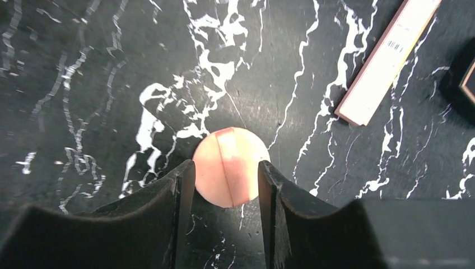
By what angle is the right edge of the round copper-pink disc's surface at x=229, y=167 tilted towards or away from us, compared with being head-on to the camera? 6 deg away
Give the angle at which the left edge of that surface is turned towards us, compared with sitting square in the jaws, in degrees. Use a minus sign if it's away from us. 7
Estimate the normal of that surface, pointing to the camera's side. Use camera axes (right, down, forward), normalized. [0.14, 0.00, -0.99]
